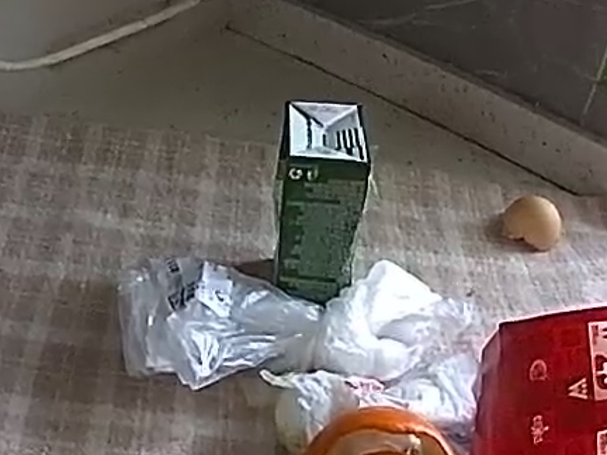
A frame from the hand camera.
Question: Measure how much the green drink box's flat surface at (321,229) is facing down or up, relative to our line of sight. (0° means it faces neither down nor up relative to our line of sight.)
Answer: 32 degrees down

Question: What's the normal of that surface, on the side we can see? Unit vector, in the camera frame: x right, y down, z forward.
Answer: [-0.03, 0.53, -0.85]

